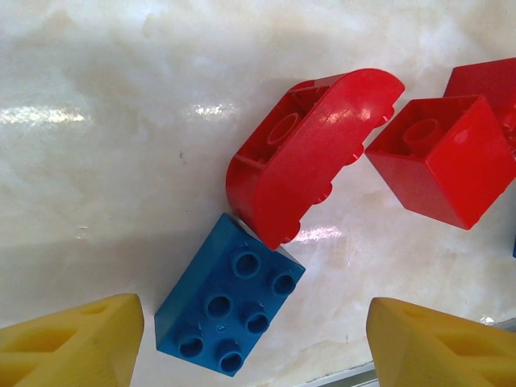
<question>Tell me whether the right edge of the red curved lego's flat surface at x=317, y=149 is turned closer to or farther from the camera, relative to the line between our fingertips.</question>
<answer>farther</answer>
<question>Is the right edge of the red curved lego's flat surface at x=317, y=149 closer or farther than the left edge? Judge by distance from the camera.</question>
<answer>farther</answer>
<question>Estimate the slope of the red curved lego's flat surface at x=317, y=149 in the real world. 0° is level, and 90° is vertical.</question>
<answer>1°</answer>
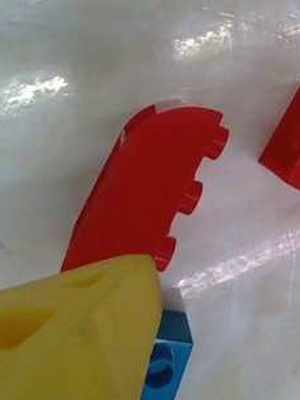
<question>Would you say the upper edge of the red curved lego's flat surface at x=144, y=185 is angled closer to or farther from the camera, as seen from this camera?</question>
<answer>closer</answer>
